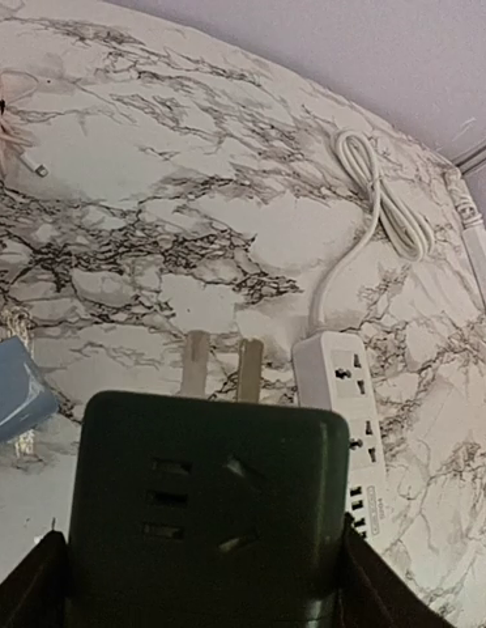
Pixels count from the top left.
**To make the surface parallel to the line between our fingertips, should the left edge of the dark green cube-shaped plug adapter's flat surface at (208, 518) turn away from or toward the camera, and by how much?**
turn it 3° toward the camera

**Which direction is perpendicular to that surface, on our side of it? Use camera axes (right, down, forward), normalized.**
[0.03, -0.34, -0.94]

